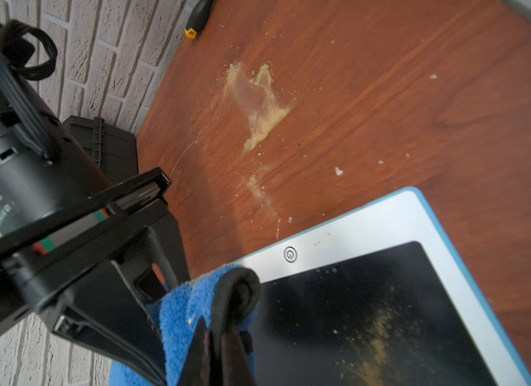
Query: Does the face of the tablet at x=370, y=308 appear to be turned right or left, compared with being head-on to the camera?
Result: Left
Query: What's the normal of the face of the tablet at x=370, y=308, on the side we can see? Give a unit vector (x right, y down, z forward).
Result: [-0.64, -0.11, -0.76]
